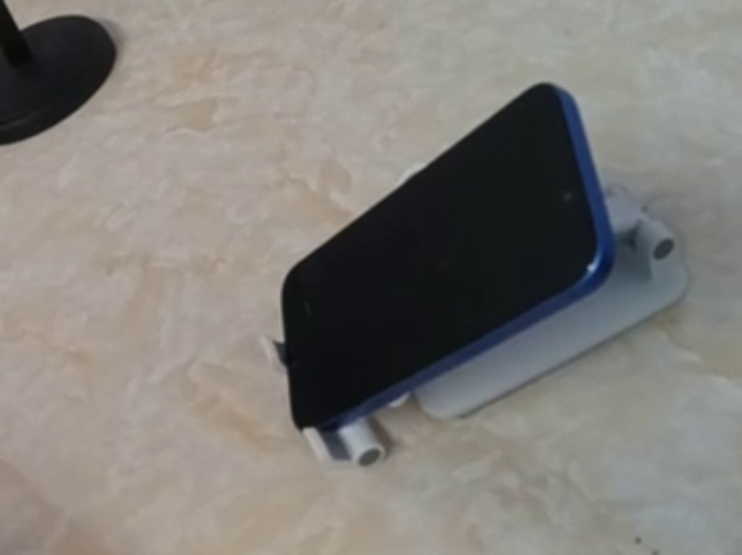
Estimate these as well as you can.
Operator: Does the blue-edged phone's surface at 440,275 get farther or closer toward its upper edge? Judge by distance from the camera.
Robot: Farther.
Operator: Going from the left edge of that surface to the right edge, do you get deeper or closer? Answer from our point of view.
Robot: Closer.
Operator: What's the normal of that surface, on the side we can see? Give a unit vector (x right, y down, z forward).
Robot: (-0.76, -0.24, -0.60)
